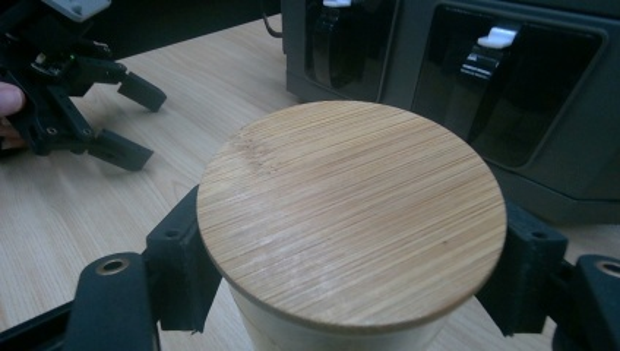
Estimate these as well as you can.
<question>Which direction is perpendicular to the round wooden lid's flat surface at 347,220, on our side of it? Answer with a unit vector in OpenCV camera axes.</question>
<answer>x=0.00, y=-0.72, z=-0.70</answer>
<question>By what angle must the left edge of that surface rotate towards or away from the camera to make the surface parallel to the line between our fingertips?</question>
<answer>0°</answer>
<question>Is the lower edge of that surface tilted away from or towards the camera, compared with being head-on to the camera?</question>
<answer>towards</answer>
